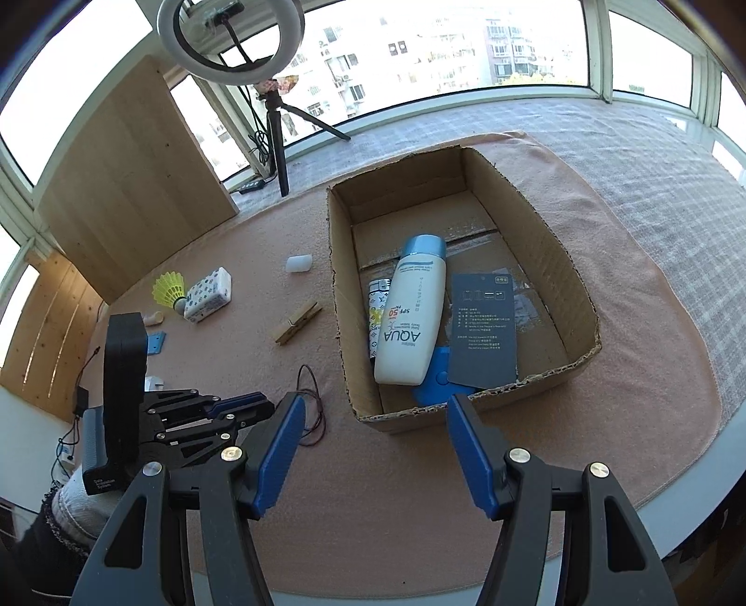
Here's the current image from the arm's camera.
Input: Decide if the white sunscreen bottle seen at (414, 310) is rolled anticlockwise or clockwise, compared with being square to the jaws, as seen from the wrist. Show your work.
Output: Ends: upper (426, 234); lower (400, 387)
Axis, lower to upper (right, down, forward): [0.22, -0.81, 0.54]
Fingers: [0.00, -0.19, 0.98]
Result: clockwise
